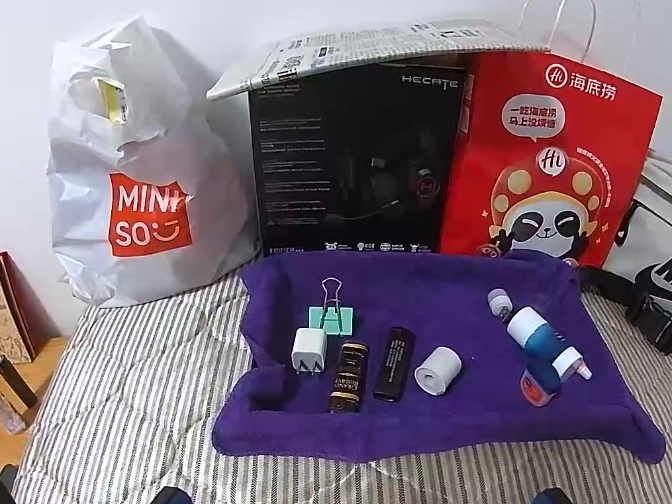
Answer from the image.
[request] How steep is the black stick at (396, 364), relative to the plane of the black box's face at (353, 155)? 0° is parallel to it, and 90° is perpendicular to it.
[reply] 73 degrees
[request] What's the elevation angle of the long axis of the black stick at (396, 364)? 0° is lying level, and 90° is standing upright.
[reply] 2 degrees
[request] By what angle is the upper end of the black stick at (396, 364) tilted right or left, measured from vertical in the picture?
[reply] right by 13 degrees
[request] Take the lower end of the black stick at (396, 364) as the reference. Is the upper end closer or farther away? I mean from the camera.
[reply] farther away
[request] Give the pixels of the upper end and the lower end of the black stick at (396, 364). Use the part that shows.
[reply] (404, 327) and (387, 402)
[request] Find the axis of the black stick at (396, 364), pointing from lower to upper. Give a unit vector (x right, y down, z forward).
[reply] [0.27, -0.56, 0.78]
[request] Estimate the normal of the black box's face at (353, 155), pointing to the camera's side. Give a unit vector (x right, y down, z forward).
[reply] [0.02, 0.54, -0.84]
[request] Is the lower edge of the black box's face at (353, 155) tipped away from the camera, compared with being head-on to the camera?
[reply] yes
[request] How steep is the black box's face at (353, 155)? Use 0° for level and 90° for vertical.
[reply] 90 degrees
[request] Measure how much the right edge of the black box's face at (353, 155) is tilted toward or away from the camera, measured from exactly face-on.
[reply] away from the camera by 3 degrees
